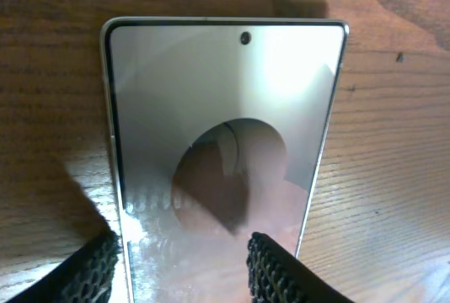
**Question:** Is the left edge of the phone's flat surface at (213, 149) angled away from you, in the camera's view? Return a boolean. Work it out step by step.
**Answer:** Normal (right, down, forward): x=0.44, y=0.41, z=-0.80
Result: False

